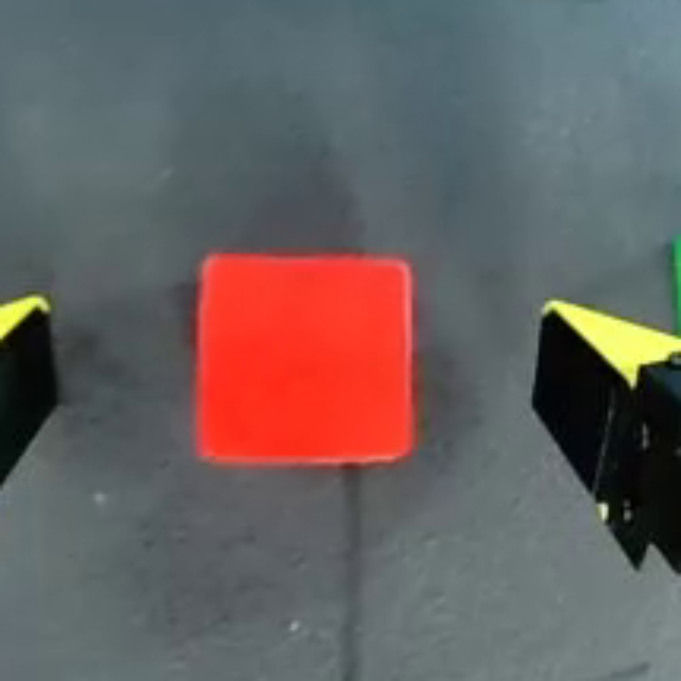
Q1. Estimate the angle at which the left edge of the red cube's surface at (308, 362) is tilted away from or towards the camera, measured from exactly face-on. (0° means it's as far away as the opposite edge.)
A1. towards the camera by 5 degrees

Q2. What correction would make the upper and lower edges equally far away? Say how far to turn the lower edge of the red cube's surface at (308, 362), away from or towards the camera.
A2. turn it towards the camera by 4 degrees

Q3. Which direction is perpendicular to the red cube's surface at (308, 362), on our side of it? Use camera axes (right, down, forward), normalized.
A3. (0.13, 0.04, -0.99)

